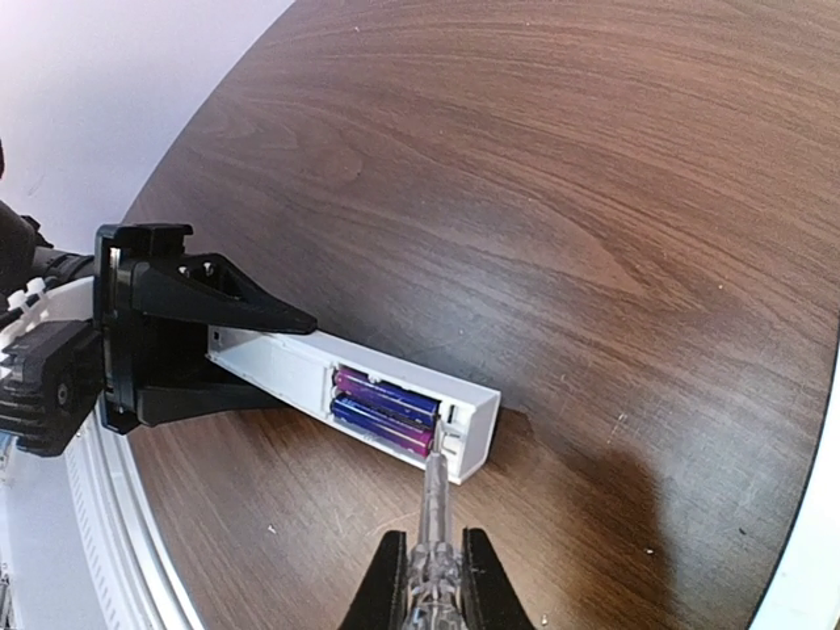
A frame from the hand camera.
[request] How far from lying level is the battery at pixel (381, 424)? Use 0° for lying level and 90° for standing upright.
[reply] 6 degrees
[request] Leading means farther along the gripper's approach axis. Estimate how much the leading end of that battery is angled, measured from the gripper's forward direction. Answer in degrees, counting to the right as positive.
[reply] -58
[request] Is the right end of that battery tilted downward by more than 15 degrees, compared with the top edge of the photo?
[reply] Yes
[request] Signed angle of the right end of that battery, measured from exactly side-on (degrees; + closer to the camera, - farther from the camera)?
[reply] 30
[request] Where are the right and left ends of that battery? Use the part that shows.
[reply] (431, 445) and (331, 402)
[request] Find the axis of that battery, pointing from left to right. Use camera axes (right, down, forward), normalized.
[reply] x=0.84, y=0.22, z=-0.50
